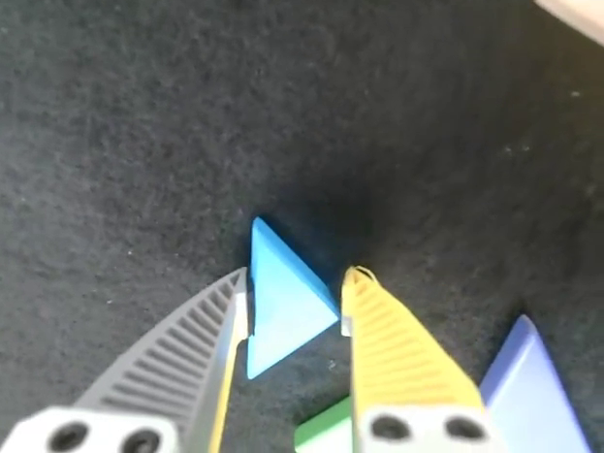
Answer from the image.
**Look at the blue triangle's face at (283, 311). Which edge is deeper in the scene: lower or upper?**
lower

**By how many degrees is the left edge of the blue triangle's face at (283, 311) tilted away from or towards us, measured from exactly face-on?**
away by 3 degrees

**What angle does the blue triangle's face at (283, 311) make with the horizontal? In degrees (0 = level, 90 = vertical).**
2 degrees

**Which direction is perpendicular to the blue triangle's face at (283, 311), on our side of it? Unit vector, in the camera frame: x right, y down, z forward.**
[-0.01, 0.44, -0.90]

